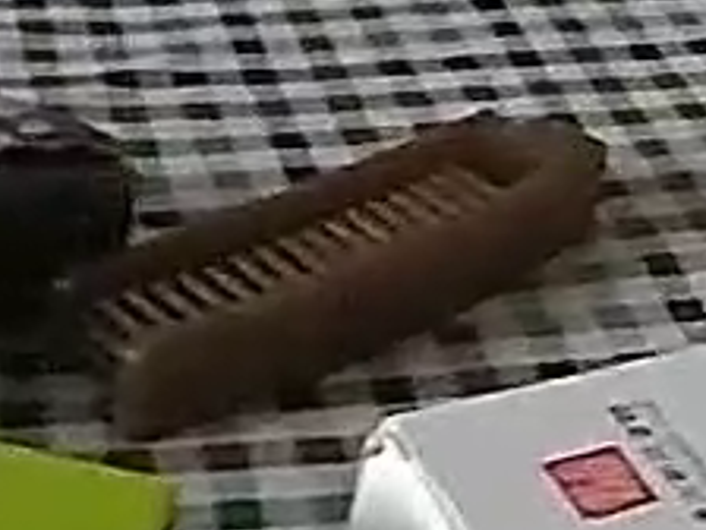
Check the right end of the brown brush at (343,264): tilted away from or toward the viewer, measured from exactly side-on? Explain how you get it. Ends: right (600,146); left (80,371)
Axis, left to right (right, down, forward): (0.74, -0.29, 0.61)
Result: away from the viewer
